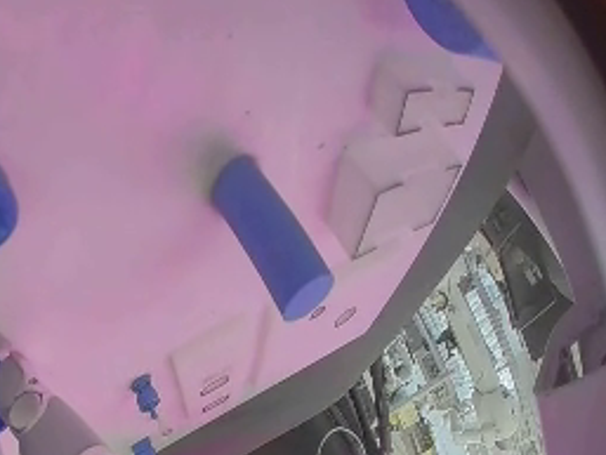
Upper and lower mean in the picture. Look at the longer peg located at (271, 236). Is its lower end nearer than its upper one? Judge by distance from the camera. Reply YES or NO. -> YES
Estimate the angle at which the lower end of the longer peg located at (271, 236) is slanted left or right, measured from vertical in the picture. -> Right by 32°.
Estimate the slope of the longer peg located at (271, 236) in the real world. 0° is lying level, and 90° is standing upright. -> 89°.
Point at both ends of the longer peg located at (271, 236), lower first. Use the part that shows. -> (314, 311) and (222, 166)
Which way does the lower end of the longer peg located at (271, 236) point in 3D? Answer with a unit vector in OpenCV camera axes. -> (0.57, 0.72, -0.41)
